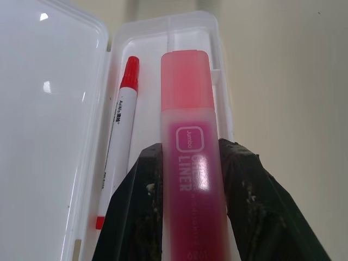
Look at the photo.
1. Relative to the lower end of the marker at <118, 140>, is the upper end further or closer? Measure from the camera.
Further.
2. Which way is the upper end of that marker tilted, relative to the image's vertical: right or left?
Right.
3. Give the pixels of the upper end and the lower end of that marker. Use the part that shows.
<136, 57> and <100, 229>
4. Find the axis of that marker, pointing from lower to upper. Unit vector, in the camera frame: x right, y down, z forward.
[0.09, -0.91, 0.40]
